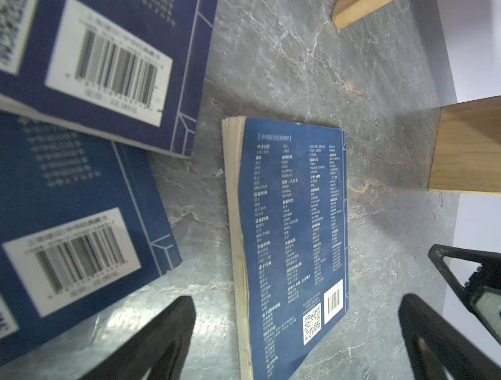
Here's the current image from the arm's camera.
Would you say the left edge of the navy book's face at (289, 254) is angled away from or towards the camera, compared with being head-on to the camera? towards the camera
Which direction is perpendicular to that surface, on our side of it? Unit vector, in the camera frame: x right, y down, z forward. (0.57, 0.05, -0.82)
